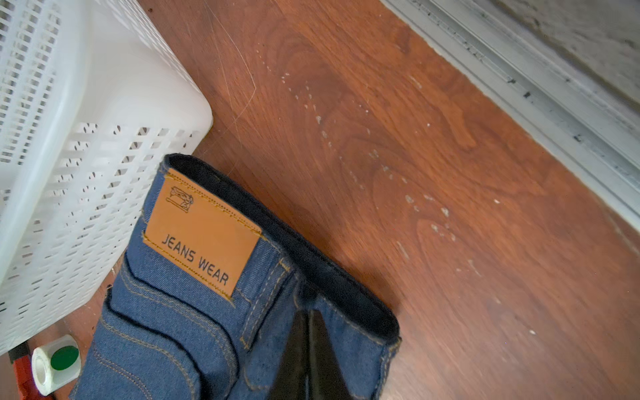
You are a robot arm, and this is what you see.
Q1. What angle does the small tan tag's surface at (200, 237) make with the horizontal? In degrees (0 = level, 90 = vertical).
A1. 19 deg

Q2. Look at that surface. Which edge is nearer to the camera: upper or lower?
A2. upper

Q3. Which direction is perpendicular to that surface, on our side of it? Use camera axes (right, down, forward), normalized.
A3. x=-0.07, y=0.21, z=-0.98

